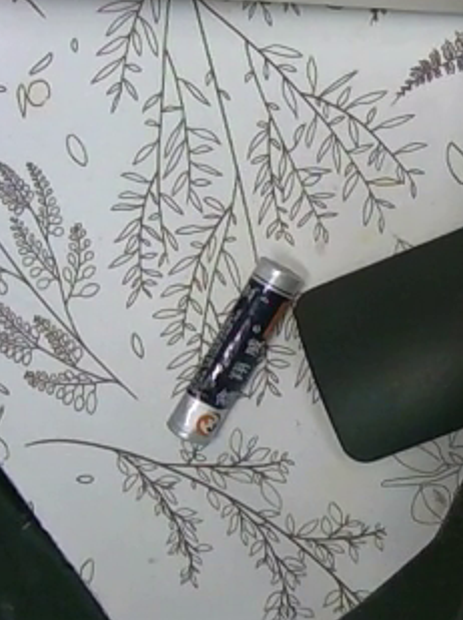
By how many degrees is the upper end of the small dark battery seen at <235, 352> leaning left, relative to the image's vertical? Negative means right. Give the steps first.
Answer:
Ends: upper <285, 267>; lower <184, 440>
Result: -30
